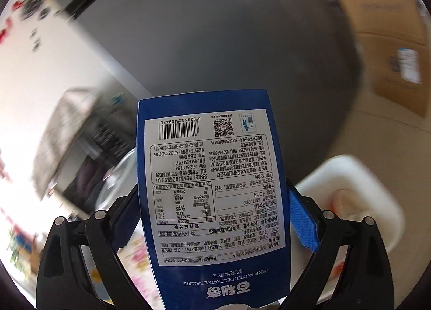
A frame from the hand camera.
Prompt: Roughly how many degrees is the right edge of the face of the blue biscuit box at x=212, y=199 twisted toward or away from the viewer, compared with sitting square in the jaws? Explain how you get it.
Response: Normal (right, down, forward): [0.09, -0.17, -0.98]
Line between the fingertips: [1.00, 0.00, 0.00]
Result: away from the viewer by 5°

